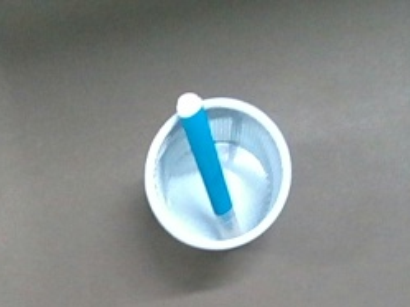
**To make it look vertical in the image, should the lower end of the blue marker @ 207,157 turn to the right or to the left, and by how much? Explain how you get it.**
Ends: lower 226,218; upper 186,93
Result: turn it 18 deg to the left

